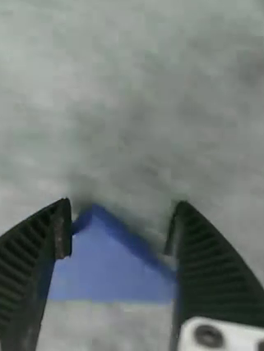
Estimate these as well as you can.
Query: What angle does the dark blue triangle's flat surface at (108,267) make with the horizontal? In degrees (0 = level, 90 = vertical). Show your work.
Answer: Normal (right, down, forward): [0.09, 0.44, -0.89]
Up: [0.05, 0.49, -0.87]
Result: 4 deg
